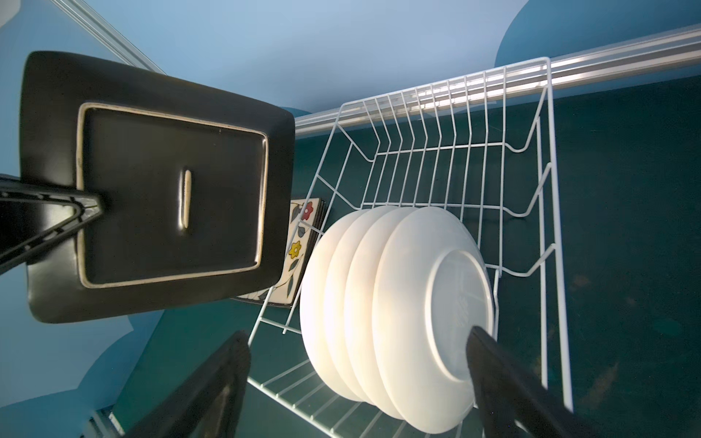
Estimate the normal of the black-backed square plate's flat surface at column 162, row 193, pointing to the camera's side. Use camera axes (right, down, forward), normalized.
[0.51, 0.10, -0.85]
